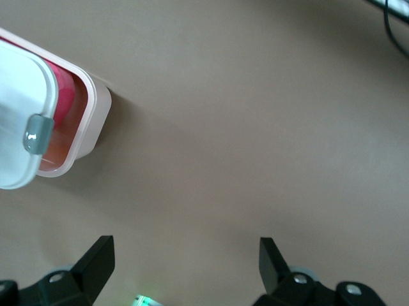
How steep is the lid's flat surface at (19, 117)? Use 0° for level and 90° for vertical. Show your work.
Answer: Normal (right, down, forward): (-0.06, 0.15, -0.99)
Up: (-0.08, 0.16, -0.98)
Result: 1 degree.
